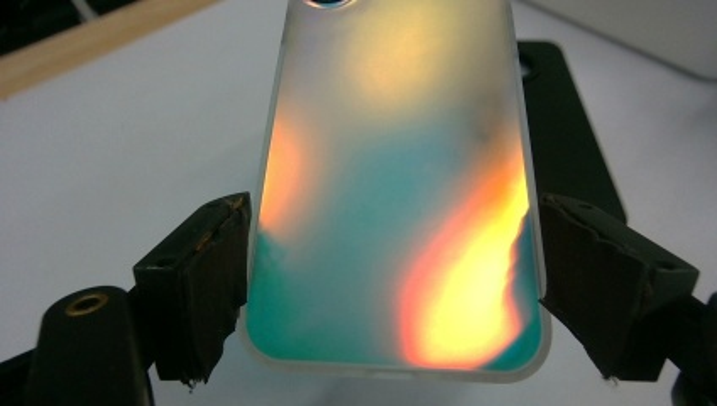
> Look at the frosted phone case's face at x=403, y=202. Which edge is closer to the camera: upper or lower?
lower
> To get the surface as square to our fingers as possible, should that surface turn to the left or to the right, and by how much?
turn it 6° right
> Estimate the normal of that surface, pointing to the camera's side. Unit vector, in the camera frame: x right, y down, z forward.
(-0.08, -0.31, -0.95)
